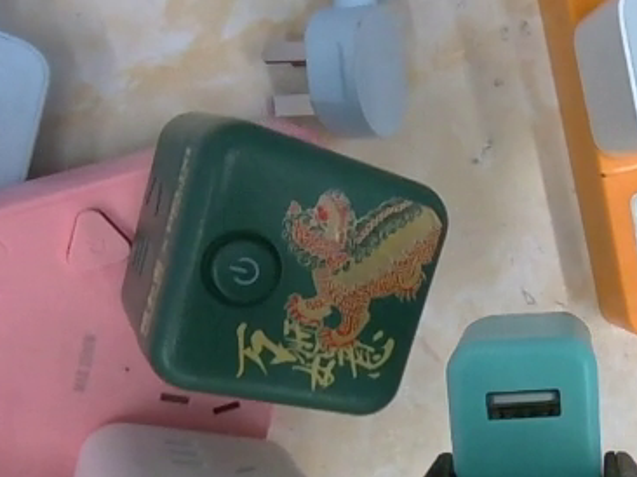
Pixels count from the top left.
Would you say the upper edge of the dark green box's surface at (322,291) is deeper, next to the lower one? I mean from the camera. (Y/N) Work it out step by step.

Normal (right, down, forward): [0.28, 0.14, -0.95]
Result: N

